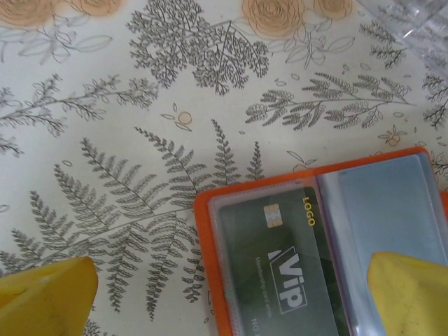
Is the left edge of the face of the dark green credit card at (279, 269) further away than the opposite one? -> no
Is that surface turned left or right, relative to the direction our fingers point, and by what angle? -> right by 13 degrees
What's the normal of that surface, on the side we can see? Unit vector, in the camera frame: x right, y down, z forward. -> x=0.17, y=-0.13, z=-0.98
